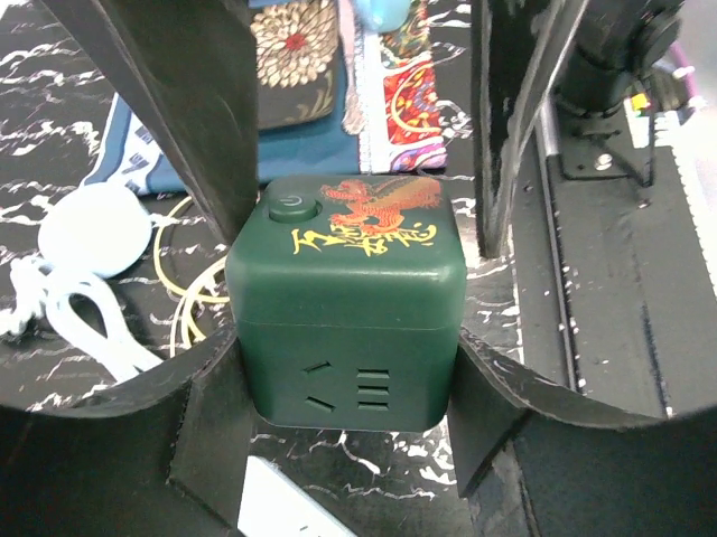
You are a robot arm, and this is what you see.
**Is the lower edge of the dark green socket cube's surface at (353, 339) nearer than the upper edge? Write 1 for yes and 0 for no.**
0

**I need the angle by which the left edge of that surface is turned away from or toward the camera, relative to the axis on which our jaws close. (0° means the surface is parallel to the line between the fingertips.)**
4 deg away from the camera

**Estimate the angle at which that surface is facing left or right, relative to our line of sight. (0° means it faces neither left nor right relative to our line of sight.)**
6 deg left

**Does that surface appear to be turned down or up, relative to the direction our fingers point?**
Up

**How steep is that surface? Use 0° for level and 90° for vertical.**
56 deg

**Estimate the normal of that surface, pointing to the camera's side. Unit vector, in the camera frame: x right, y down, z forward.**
[-0.07, 0.54, -0.84]

